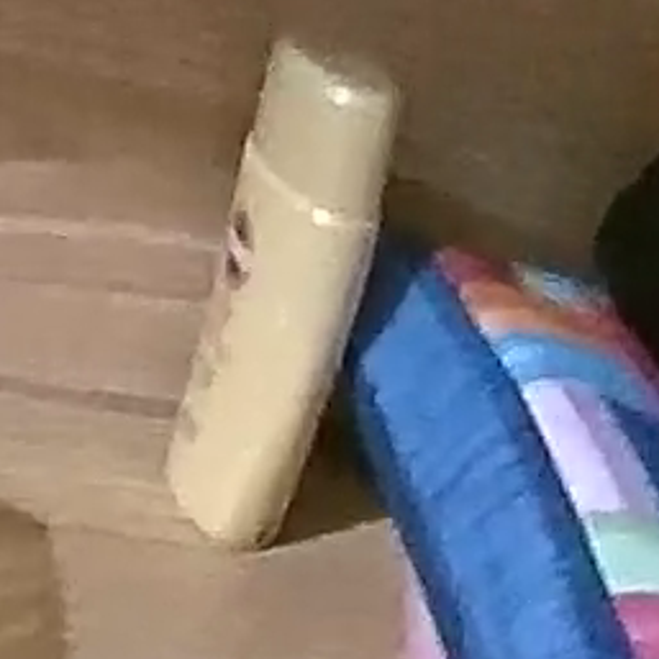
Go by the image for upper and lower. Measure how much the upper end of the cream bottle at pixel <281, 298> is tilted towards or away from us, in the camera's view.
25° towards.
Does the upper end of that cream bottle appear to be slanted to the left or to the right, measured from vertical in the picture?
Right.
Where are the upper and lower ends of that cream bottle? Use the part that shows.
<343, 51> and <203, 540>
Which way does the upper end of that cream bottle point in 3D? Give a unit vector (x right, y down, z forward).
(0.31, -0.85, -0.43)
